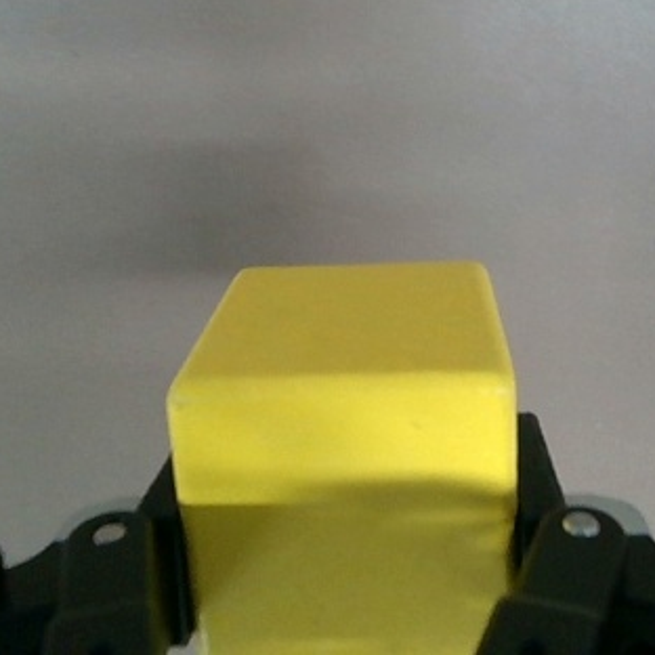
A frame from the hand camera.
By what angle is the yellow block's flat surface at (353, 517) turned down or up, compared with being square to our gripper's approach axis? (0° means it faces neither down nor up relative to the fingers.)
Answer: down by 2 degrees
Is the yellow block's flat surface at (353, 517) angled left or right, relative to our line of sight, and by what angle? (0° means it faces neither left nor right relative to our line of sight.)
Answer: left by 6 degrees
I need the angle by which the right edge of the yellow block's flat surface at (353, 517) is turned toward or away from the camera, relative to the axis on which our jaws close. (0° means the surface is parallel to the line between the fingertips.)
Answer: toward the camera by 2 degrees
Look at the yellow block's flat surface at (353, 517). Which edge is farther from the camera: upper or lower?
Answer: the lower edge
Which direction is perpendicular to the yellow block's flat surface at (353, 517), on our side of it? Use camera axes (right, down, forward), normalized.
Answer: [-0.12, 0.35, -0.93]
